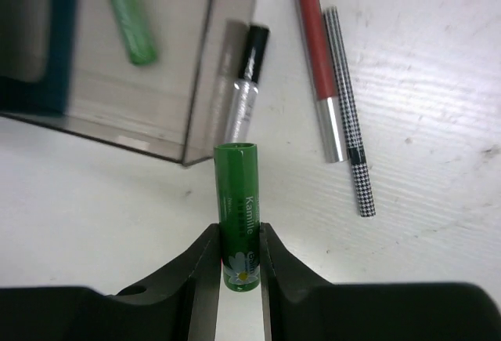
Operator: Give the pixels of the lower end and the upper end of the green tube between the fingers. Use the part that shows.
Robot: (243, 291) and (234, 143)
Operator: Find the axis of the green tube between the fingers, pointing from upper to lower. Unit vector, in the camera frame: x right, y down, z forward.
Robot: (0.05, 0.98, 0.21)
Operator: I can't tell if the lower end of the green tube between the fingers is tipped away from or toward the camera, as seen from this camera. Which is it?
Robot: away
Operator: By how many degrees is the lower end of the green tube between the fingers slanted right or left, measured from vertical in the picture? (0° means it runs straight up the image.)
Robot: 4° right
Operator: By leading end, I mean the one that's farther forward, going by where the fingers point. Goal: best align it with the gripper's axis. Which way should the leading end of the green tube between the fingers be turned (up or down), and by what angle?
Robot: turn it 56° down
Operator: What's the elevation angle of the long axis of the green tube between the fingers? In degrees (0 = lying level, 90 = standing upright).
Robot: 6°
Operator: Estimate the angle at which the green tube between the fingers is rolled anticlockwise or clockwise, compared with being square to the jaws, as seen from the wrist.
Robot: 2° anticlockwise
